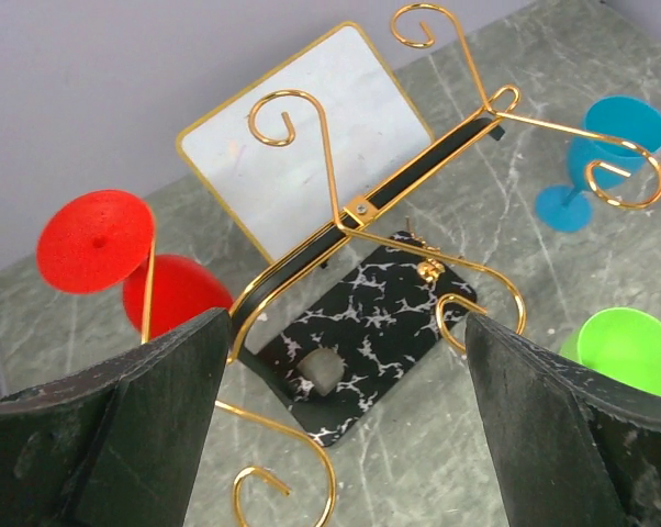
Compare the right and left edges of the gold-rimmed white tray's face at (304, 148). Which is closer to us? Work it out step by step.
Normal (right, down, forward): (0.29, 0.00, -0.96)
Result: the left edge
